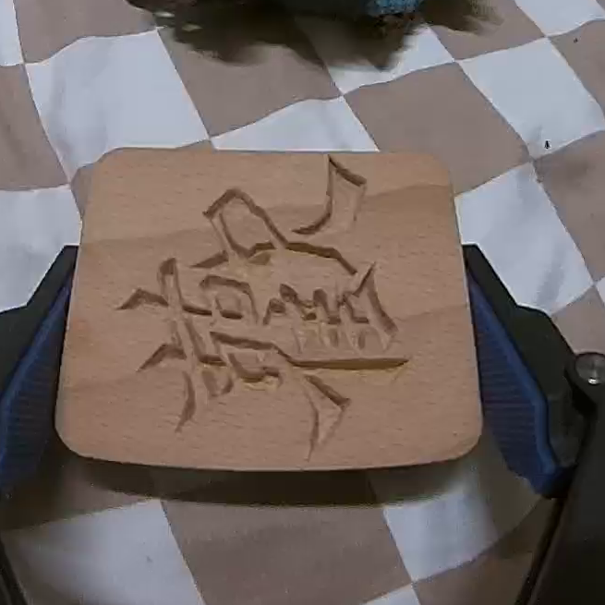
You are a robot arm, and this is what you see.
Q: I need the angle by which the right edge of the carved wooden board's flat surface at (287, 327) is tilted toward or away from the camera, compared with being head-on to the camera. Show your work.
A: Normal (right, down, forward): x=0.06, y=-0.31, z=-0.95
Result: away by 2 deg
